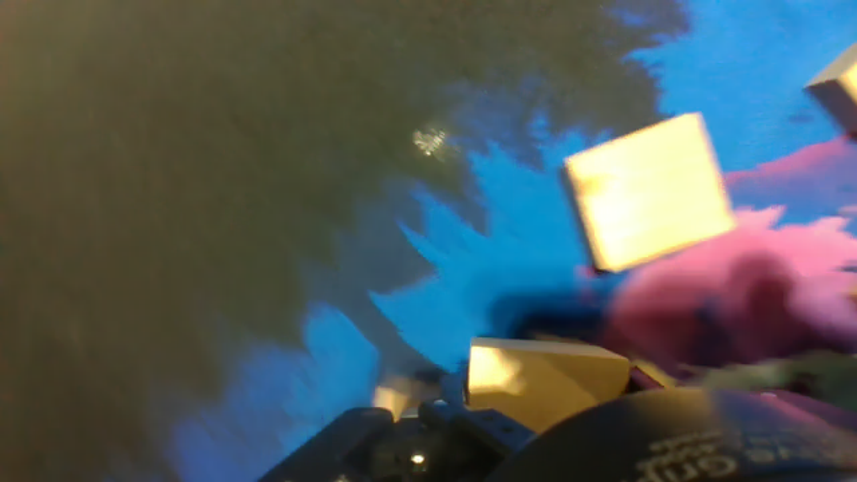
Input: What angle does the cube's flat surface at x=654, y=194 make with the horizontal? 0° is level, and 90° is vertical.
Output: 1°
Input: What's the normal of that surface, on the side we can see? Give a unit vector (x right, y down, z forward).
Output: (-0.08, 0.08, -0.99)
